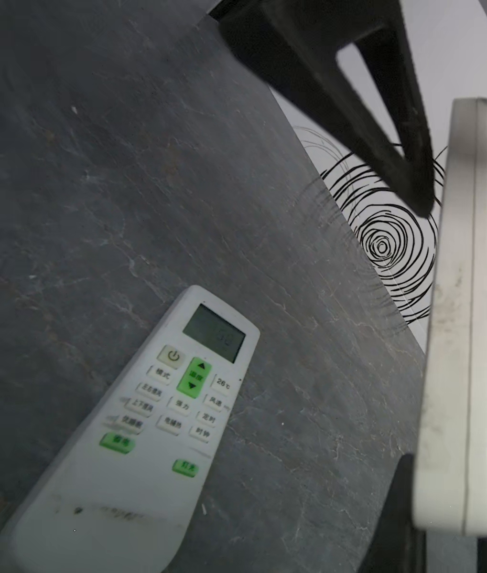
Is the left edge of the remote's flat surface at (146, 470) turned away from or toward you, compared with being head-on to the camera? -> toward
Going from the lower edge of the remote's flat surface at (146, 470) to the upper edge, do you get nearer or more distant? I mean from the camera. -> more distant
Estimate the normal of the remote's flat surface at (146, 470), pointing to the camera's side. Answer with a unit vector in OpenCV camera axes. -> x=0.63, y=-0.50, z=-0.60
